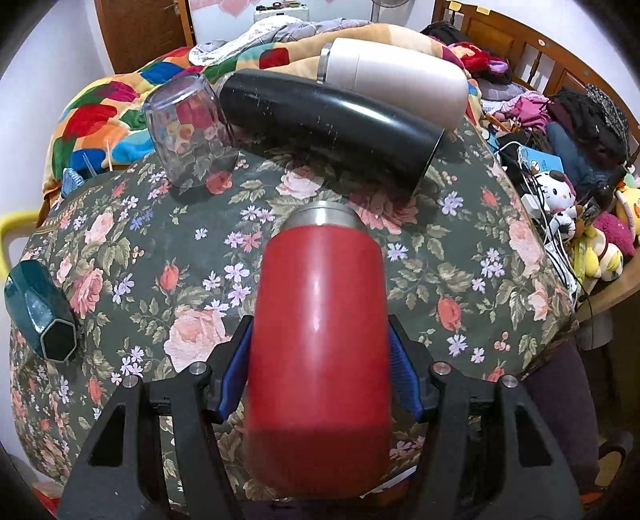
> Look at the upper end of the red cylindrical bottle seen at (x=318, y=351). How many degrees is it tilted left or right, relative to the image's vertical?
Right by 1°
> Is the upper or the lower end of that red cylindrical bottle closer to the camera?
Lower
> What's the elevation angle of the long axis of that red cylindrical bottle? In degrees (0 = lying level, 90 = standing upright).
9°
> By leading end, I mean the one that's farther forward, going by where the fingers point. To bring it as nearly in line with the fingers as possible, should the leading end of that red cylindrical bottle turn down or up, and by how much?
Turn it down by 40°
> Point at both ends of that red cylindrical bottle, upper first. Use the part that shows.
(x=321, y=201) and (x=316, y=497)
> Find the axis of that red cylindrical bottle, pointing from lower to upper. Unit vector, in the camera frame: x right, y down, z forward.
[0.01, -0.83, 0.56]
